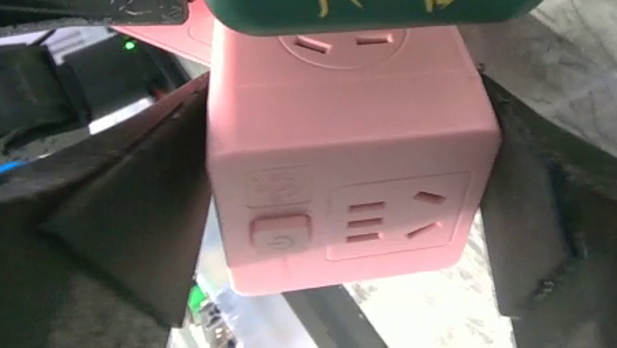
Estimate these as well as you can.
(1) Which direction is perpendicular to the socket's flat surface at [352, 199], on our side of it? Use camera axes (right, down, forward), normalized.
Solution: [0.10, 0.78, -0.61]
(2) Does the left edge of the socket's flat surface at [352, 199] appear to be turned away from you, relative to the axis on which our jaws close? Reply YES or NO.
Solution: NO
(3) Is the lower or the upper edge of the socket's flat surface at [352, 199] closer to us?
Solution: Upper.
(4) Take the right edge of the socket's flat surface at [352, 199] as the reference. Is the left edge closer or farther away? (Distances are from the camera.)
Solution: Closer.
